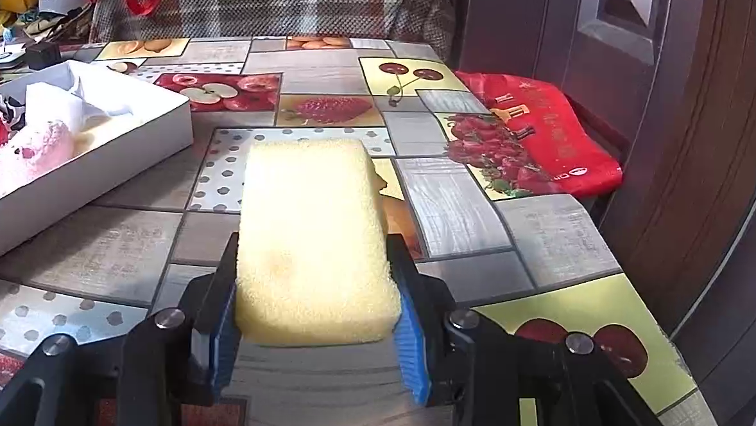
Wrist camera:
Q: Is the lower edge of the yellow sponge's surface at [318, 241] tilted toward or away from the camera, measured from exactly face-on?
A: Toward
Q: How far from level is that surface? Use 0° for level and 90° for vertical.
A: 24 deg
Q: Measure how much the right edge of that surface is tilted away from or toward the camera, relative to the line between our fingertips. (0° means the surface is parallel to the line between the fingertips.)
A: 7 deg toward
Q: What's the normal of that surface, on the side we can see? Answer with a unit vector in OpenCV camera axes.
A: [0.01, -0.46, -0.89]
